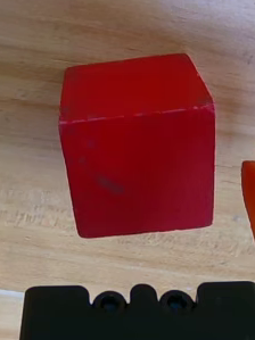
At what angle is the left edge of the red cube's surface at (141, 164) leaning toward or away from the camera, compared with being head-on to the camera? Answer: 6° toward the camera.
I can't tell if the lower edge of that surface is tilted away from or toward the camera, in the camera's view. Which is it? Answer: Away from the camera.
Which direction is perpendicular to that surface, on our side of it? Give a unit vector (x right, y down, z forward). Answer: (0.06, 0.53, -0.85)
